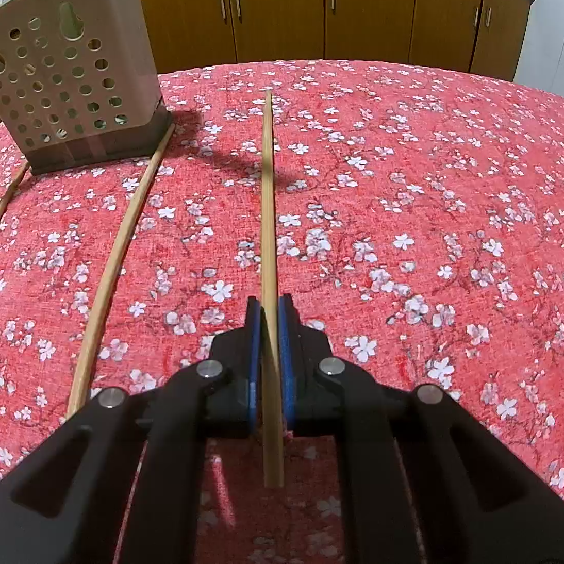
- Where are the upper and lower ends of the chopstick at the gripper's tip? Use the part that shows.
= (266, 90) and (273, 487)
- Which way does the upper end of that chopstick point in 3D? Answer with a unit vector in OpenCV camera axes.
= (-0.04, -0.85, 0.52)
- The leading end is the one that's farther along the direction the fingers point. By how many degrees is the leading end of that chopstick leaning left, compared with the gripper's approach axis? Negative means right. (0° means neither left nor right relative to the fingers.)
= 1
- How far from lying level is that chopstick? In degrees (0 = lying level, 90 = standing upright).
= 1°.
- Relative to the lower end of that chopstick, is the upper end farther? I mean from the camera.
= Yep.
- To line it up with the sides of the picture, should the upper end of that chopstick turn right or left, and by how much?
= Turn it 1° right.
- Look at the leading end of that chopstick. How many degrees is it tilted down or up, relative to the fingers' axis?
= 34° up.
